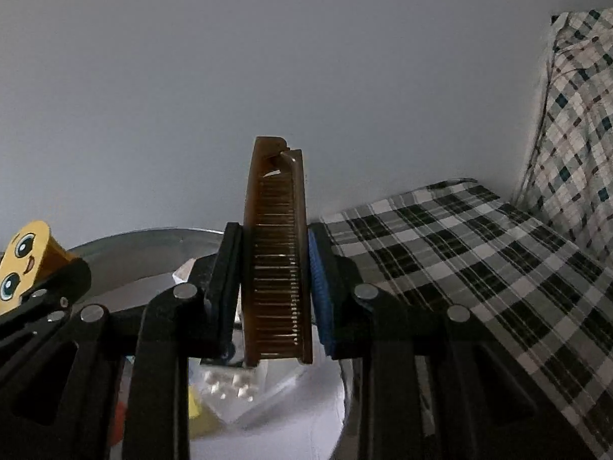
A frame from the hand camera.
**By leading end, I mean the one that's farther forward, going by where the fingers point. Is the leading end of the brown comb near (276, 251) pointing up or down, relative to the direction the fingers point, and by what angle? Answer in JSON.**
{"direction": "up", "degrees": 38}

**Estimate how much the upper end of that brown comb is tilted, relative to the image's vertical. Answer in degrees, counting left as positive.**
1

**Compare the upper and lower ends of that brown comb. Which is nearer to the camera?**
lower

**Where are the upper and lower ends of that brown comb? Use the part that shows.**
(274, 136) and (278, 365)

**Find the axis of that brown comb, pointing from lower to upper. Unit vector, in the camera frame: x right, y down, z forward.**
[-0.07, -0.92, 0.39]

